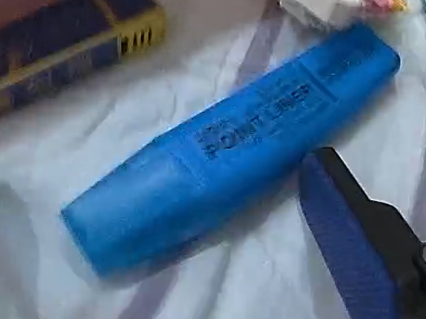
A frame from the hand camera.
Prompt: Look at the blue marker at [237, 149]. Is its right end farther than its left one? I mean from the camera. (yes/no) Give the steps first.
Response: Ends: right [383, 34]; left [83, 252]
Axis, left to right (right, down, forward): (0.75, -0.52, 0.41)
Result: yes

